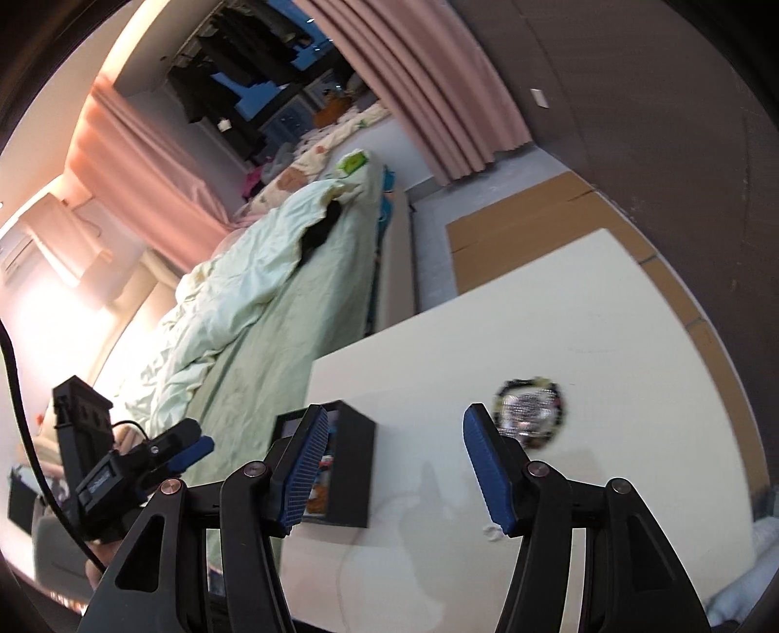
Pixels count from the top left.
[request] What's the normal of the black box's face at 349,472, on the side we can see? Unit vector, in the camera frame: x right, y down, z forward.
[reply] (0.83, -0.35, -0.43)
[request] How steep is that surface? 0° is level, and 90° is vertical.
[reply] 89°
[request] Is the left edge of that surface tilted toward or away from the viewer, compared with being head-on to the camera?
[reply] toward
